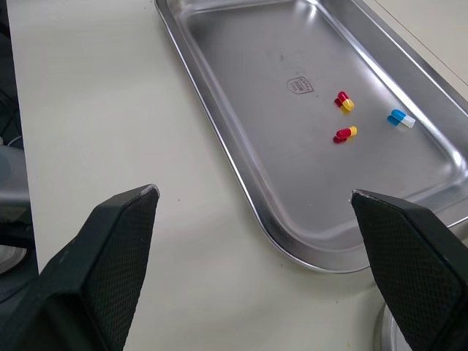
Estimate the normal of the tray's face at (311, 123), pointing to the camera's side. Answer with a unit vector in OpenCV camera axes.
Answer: x=0.11, y=-0.49, z=-0.86
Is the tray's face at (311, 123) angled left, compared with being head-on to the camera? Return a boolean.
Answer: False
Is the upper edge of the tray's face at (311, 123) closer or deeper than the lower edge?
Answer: Deeper
